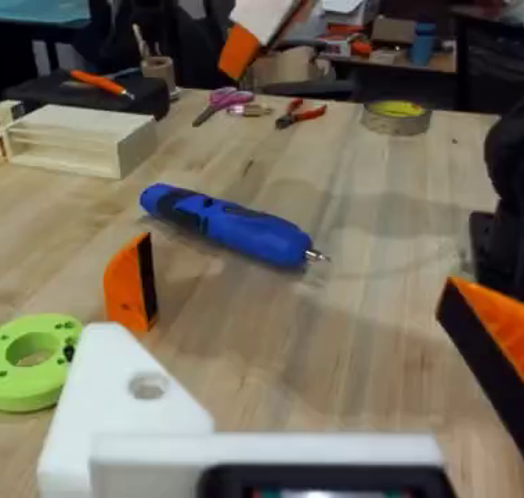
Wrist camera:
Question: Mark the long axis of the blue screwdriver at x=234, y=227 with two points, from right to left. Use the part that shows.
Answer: x=328, y=262 and x=142, y=192

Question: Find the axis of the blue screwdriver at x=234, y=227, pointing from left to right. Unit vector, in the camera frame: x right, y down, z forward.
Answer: x=0.83, y=0.32, z=-0.46

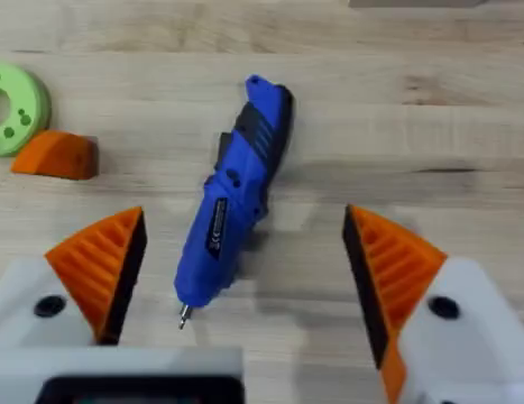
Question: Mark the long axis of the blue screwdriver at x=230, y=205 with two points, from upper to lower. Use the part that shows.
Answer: x=280, y=84 and x=180, y=328

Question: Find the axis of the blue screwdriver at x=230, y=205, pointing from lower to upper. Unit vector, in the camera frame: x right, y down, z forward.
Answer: x=0.38, y=-0.93, z=0.05

